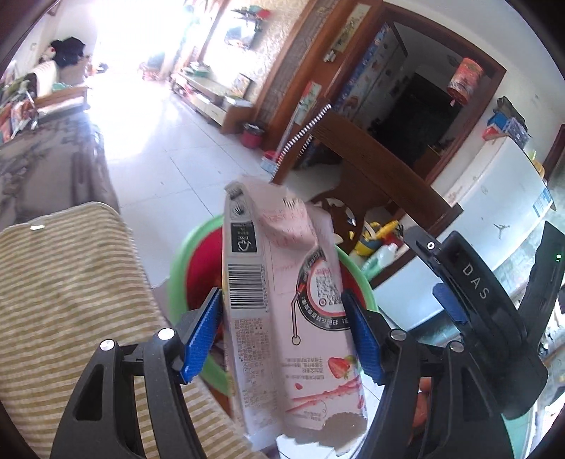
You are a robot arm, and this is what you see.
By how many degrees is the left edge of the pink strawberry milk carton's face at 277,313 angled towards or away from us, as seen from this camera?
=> towards by 5 degrees
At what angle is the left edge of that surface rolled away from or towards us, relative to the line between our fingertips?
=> towards by 5 degrees
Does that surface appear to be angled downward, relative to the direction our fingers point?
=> no
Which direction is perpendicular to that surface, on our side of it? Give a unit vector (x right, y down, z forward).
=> [0.11, -0.46, -0.88]
